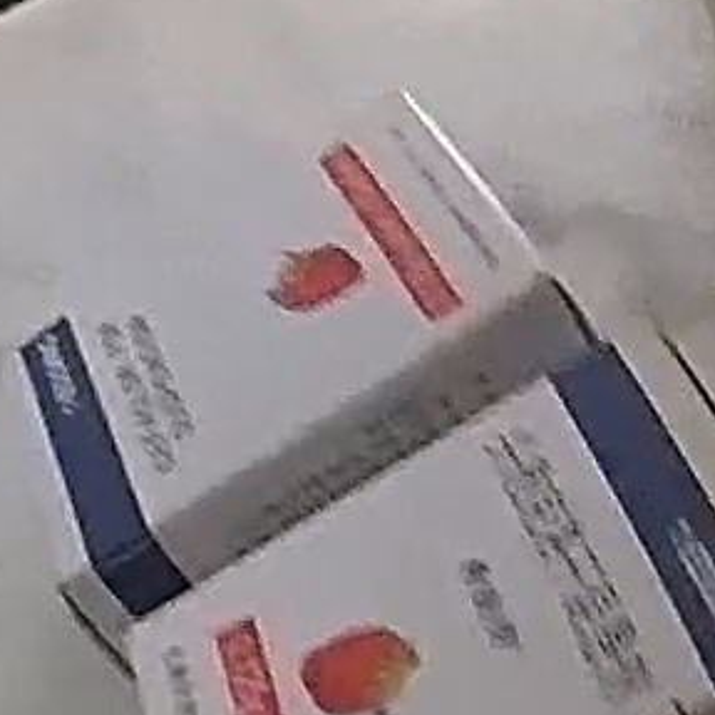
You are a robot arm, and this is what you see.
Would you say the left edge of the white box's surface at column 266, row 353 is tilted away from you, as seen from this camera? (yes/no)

Yes.

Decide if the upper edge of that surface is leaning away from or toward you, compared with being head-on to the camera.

Away.

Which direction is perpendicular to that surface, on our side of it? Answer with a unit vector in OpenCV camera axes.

(-0.44, -0.65, -0.62)

